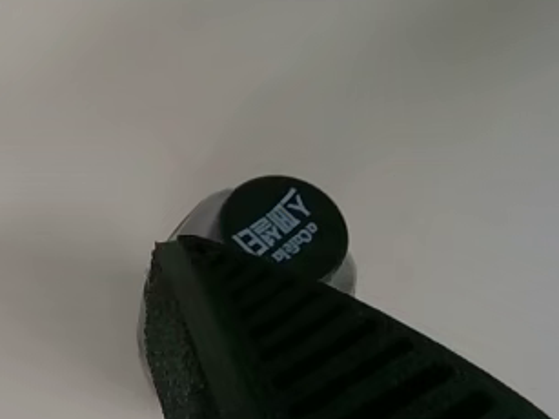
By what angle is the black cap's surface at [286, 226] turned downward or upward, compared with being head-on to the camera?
Upward by 24 degrees

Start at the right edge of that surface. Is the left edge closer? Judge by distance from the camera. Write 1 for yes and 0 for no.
1

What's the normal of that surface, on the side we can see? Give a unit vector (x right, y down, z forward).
x=0.23, y=-0.42, z=-0.88

